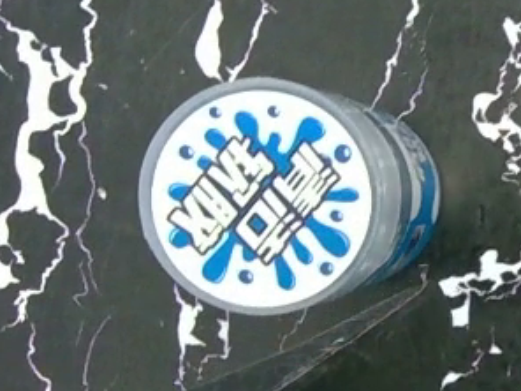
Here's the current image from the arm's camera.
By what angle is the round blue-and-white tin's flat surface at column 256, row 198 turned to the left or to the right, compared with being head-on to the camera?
To the left by 25°.
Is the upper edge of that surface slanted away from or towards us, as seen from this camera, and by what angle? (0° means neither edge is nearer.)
0°.
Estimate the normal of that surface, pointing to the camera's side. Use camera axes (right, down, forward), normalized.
[-0.41, 0.00, -0.91]
